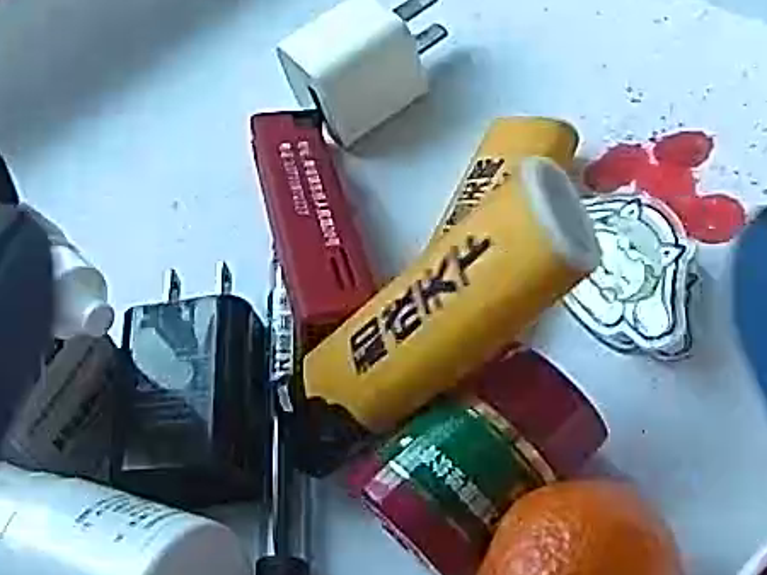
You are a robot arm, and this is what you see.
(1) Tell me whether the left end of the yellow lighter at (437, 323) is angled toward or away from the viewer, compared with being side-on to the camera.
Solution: Away from the viewer.
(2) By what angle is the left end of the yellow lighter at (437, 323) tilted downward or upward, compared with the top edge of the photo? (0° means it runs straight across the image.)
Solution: 37° downward.
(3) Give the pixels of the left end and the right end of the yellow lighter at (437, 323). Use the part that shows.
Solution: (278, 437) and (591, 203)
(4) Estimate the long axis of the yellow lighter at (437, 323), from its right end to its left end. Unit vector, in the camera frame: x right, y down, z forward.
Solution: x=-0.66, y=0.54, z=0.53
